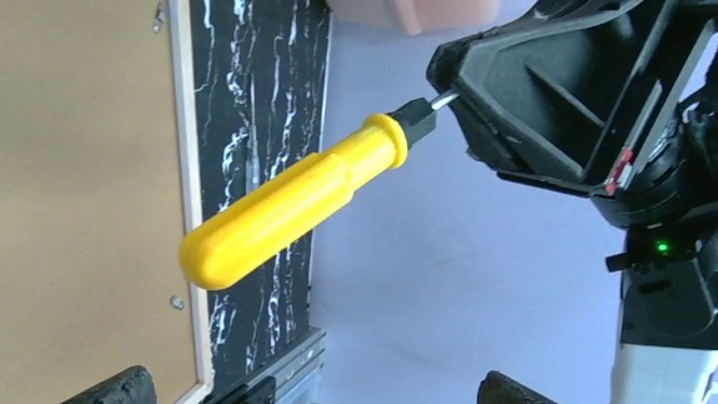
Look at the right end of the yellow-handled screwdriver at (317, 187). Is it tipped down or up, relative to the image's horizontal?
up
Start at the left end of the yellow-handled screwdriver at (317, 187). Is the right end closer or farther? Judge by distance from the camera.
farther
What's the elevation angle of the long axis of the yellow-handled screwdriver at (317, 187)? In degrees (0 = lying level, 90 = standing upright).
27°
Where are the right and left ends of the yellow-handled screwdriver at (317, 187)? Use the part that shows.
(455, 92) and (187, 277)
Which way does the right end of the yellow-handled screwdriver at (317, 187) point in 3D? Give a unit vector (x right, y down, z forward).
(0.70, -0.50, 0.52)
